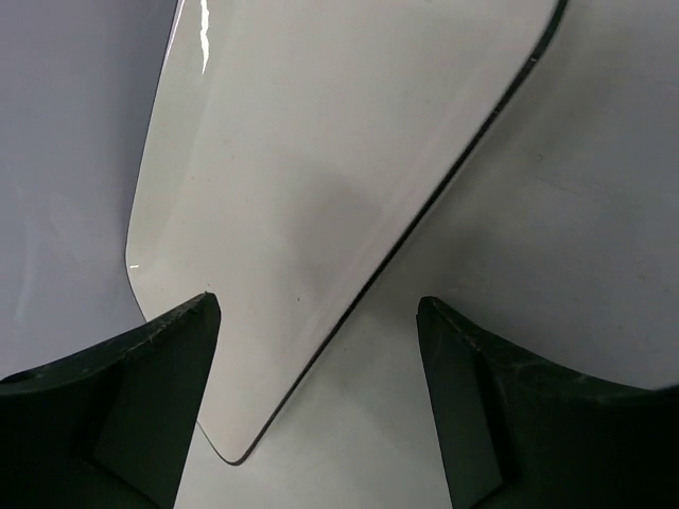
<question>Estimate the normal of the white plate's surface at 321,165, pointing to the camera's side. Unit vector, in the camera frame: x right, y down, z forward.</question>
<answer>x=-0.65, y=0.16, z=-0.74</answer>
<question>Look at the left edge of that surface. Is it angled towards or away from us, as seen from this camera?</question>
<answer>away from us</answer>
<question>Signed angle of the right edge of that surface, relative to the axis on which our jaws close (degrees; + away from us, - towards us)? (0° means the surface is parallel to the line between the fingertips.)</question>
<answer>-41</answer>
